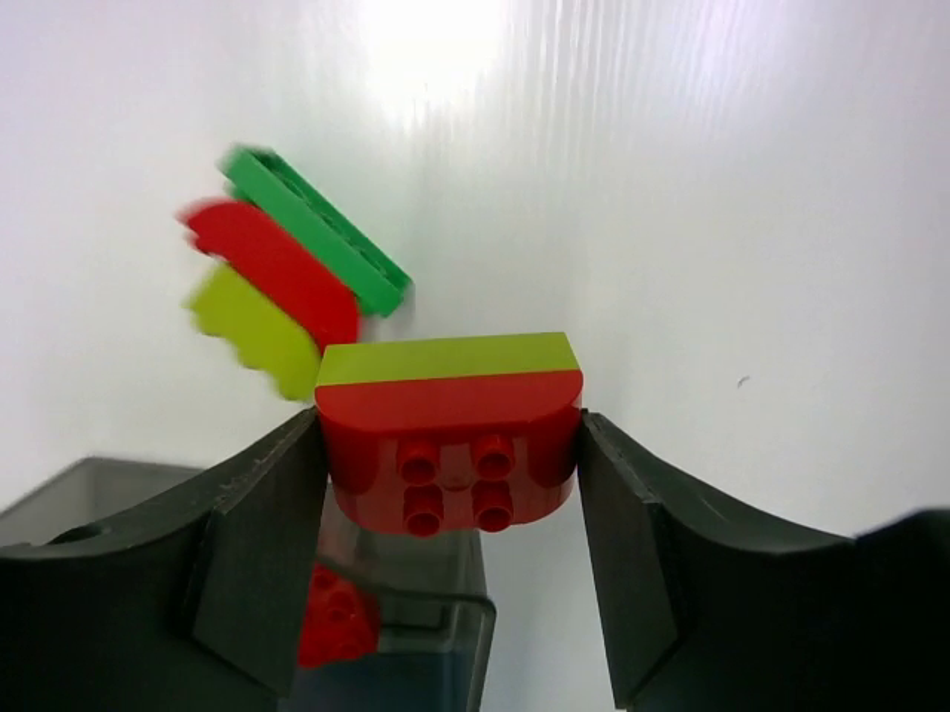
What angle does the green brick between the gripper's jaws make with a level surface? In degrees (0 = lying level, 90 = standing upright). 2°
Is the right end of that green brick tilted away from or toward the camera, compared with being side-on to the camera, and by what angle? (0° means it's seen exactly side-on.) 0°
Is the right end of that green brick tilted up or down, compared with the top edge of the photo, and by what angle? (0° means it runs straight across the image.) Up by 3°
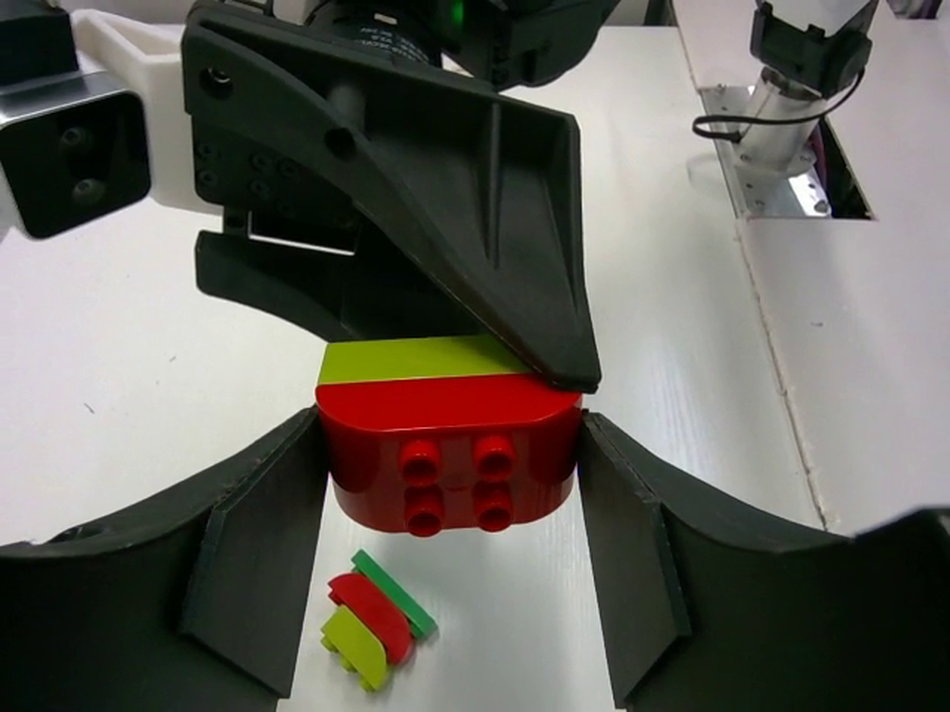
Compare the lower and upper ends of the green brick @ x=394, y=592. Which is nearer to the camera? Lower
